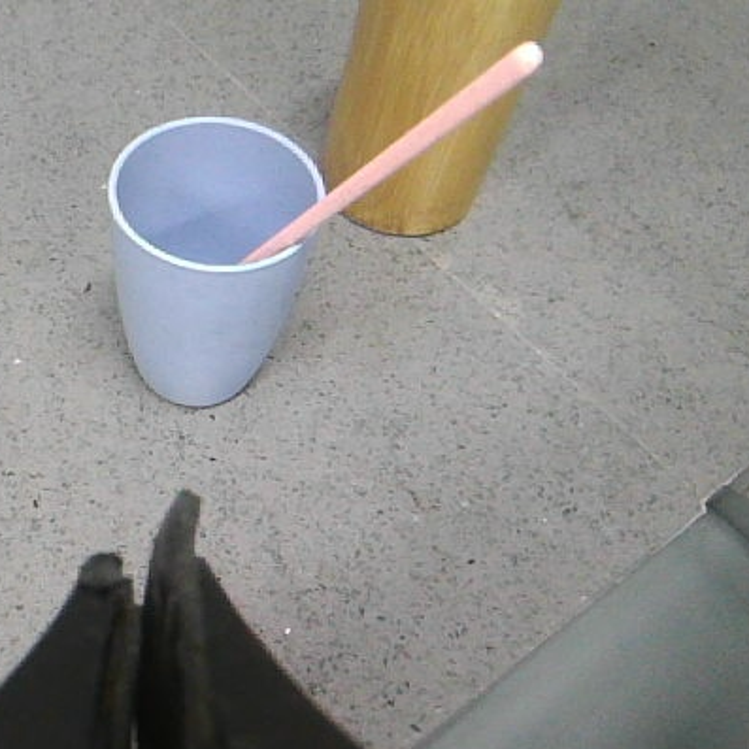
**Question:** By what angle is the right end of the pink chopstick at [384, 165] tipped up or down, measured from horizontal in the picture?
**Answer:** Up by 37°.

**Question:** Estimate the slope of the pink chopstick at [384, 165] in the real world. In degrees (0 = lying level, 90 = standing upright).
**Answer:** 61°.

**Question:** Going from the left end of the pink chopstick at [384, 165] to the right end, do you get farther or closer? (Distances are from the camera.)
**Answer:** Closer.

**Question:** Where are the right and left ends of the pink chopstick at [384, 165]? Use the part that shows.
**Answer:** [540, 47] and [247, 268]

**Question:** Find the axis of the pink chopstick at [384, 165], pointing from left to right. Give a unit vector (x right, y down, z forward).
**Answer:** [0.61, -0.28, -0.75]

